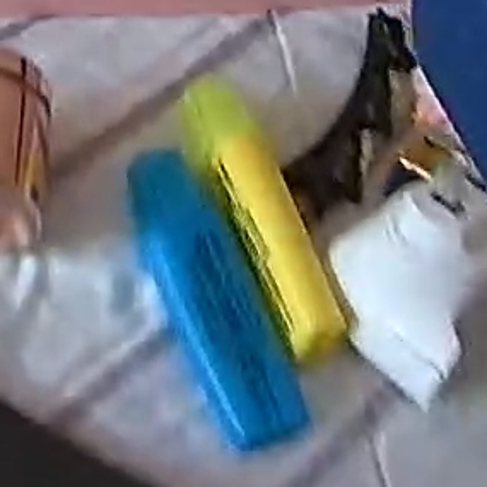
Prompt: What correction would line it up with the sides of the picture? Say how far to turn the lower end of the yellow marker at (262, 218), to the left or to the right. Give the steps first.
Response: Ends: lower (329, 352); upper (194, 82)
Result: Turn it to the left by 27 deg.

